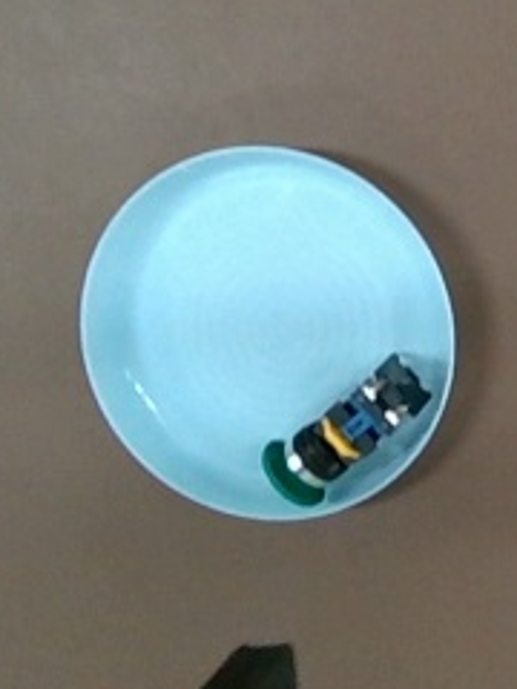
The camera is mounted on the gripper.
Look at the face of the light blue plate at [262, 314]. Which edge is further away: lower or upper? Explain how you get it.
Normal (right, down, forward): (-0.41, 0.21, -0.89)
Result: lower
